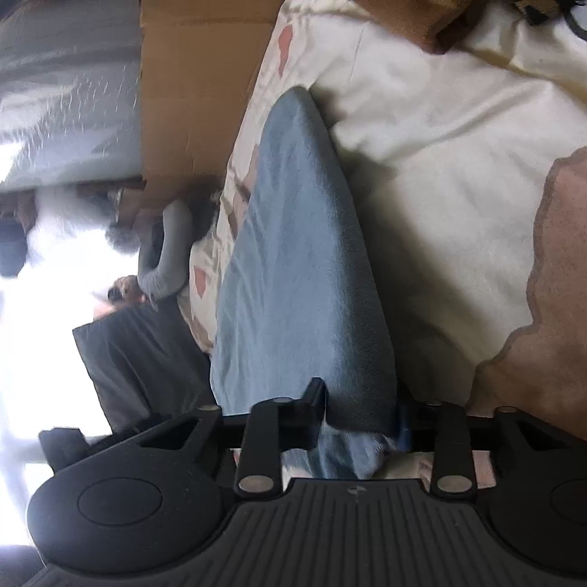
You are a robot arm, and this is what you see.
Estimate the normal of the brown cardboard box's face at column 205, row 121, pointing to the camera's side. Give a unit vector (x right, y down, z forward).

(0.06, 0.98, -0.18)

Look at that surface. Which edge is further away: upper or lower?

Lower

